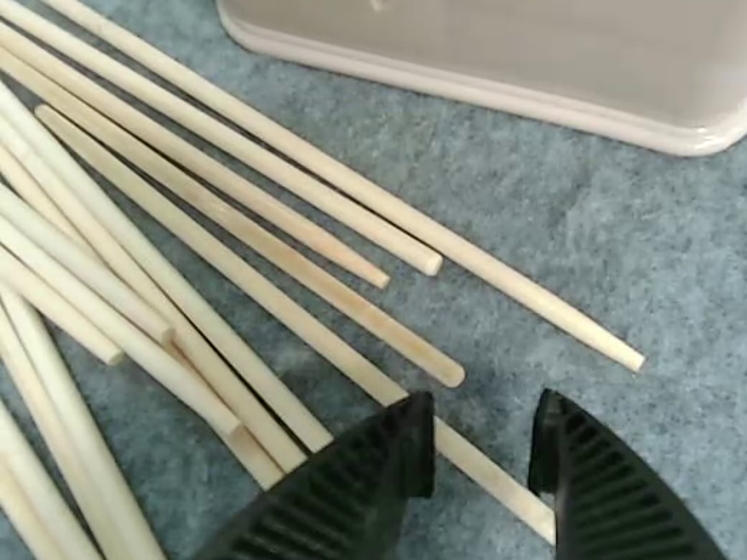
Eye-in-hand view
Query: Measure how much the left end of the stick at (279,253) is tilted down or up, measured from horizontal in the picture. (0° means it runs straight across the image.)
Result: 35° up.
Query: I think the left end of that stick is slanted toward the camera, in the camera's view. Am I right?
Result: No.
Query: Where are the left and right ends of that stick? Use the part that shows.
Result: (58,97) and (460,381)
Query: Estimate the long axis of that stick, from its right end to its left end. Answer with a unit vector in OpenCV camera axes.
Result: [-0.77, -0.54, 0.33]
